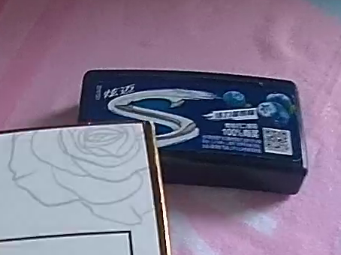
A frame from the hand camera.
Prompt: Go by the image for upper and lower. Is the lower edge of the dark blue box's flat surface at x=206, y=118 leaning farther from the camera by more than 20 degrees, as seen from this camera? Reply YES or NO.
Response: NO

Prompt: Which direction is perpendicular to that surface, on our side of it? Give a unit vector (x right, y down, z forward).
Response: x=-0.05, y=-0.60, z=-0.80

